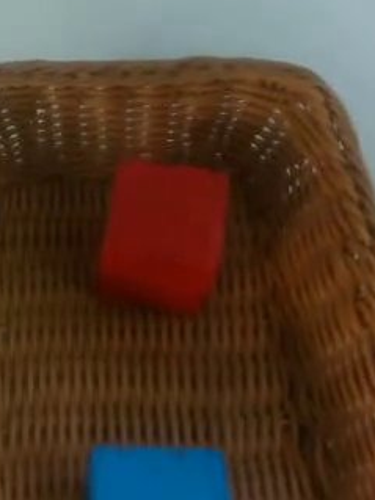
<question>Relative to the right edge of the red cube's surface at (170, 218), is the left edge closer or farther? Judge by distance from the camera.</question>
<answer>Closer</answer>
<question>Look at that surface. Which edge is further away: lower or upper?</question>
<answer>The upper edge</answer>
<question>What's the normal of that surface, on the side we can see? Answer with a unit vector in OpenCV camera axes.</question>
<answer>(0.18, -0.47, -0.86)</answer>
